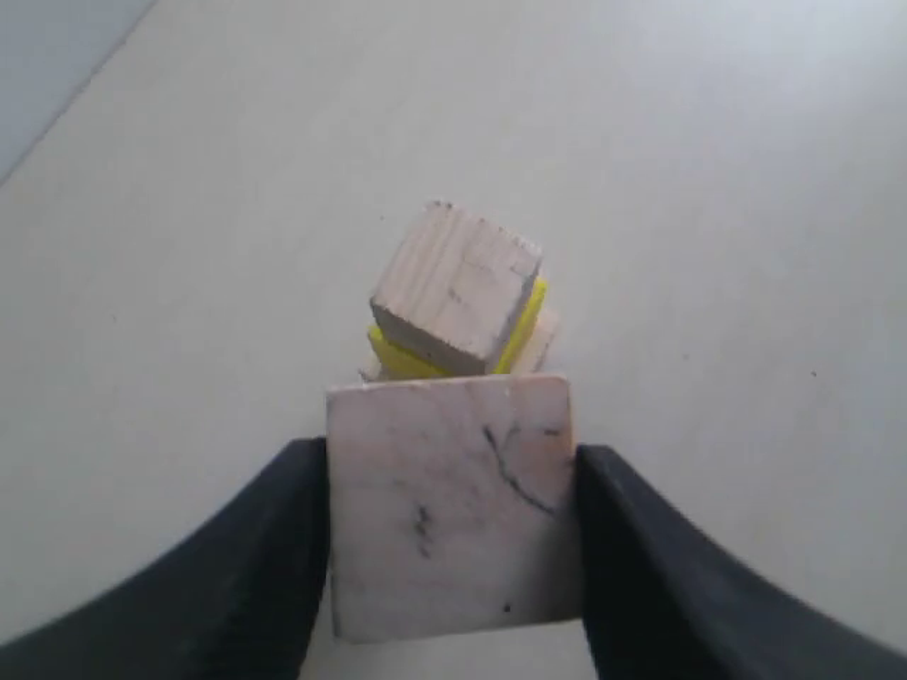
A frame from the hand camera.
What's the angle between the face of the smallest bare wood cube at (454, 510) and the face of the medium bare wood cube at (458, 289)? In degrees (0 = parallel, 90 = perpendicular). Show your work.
Normal (right, down, forward): (0.12, -0.07, -0.99)
Other normal: (0.00, -0.24, -0.97)
Result: 12°

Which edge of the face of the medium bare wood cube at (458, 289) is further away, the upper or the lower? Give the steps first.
Normal (right, down, forward): (0.00, -0.24, -0.97)
Result: The upper edge

